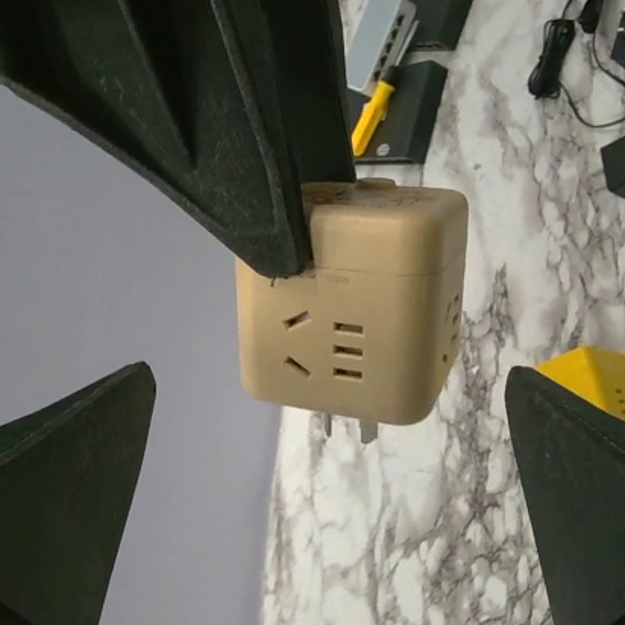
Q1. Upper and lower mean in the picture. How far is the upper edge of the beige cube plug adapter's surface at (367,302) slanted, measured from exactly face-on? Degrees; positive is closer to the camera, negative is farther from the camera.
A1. 17

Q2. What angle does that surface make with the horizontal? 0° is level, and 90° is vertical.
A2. 43 degrees

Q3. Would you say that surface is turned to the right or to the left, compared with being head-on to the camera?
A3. To the left

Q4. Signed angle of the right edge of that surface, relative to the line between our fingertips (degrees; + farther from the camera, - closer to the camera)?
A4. -19

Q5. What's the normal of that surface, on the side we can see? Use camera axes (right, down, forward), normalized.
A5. (-0.39, 0.30, -0.87)

